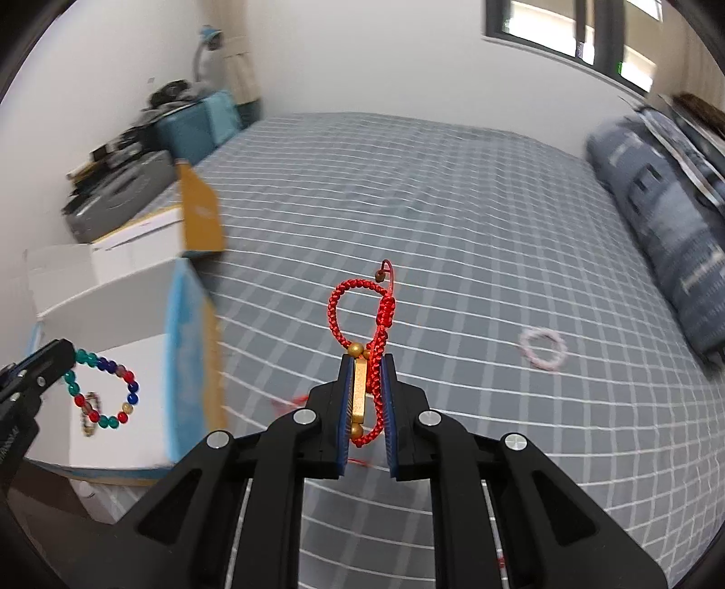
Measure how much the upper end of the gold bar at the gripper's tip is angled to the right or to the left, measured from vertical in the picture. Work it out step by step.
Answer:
Ends: upper x=361, y=356; lower x=357, y=424
Result: 3° to the right
